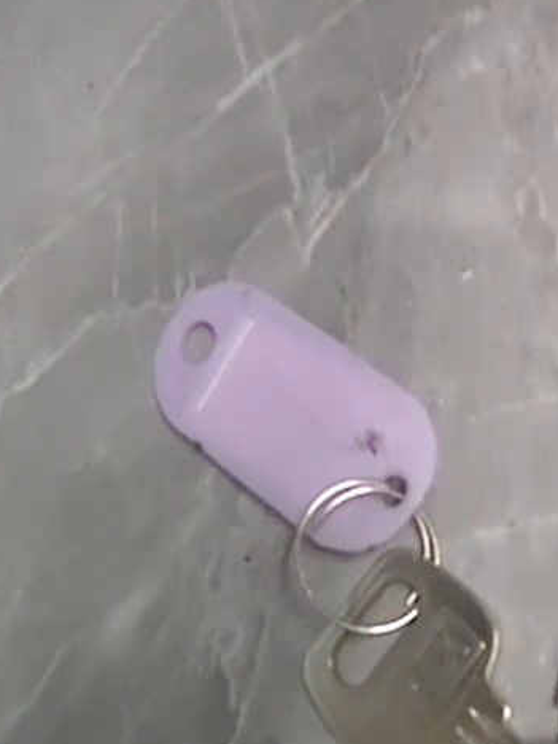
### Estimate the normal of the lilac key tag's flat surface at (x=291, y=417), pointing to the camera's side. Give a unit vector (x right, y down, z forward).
x=-0.48, y=-0.23, z=-0.84

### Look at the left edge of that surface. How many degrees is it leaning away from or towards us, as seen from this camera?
29° away

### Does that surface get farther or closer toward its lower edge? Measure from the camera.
closer

